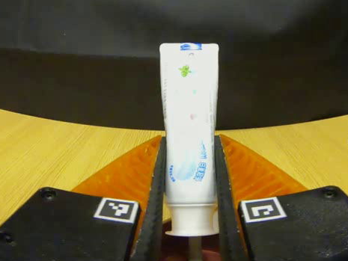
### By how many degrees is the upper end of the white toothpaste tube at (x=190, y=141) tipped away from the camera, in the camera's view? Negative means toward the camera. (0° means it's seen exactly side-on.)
6

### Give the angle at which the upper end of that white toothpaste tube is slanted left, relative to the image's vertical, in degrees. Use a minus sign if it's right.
1

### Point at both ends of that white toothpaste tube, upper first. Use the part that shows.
(x=189, y=43) and (x=192, y=236)

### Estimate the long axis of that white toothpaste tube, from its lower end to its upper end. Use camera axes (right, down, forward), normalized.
[0.01, -0.99, 0.14]

